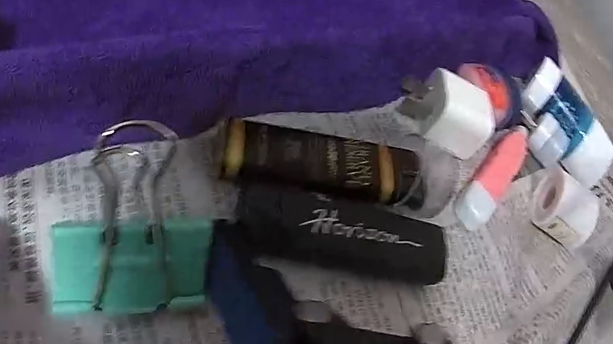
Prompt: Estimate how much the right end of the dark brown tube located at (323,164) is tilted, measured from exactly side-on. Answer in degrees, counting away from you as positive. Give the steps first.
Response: Ends: right (424,185); left (221,144)
Axis, left to right (right, down, forward): x=0.94, y=0.19, z=0.28
Result: 20

